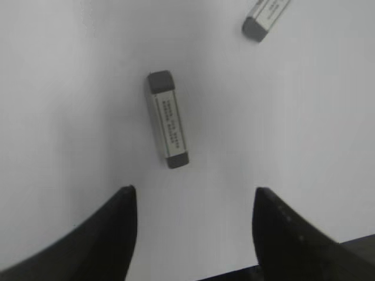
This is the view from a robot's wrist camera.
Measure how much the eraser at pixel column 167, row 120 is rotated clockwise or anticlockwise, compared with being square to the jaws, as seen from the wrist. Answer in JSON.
{"direction": "anticlockwise", "degrees": 10}
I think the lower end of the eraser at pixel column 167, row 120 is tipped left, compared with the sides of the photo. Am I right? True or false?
false
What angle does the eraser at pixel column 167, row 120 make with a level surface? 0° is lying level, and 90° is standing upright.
1 degree
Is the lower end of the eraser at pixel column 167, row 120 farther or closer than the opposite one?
farther
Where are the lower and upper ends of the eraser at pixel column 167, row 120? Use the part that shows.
column 177, row 167 and column 157, row 72
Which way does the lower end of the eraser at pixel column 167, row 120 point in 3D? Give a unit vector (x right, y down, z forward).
x=0.17, y=0.92, z=0.35
